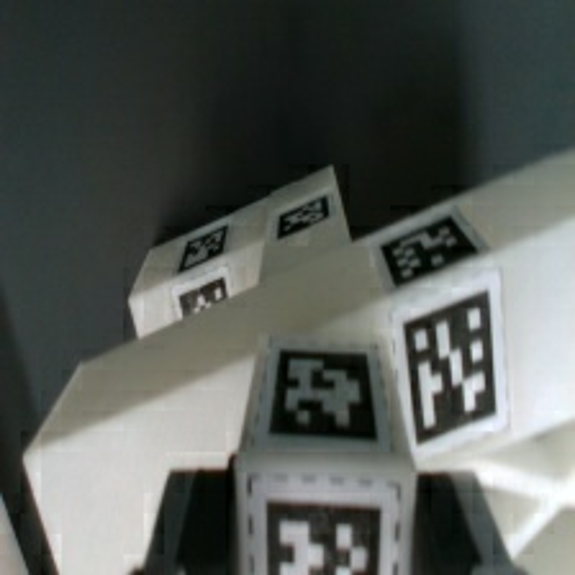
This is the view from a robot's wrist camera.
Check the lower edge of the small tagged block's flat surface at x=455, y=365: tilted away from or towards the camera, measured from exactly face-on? away
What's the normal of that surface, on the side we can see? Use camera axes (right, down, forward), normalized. (0.00, 0.29, -0.96)
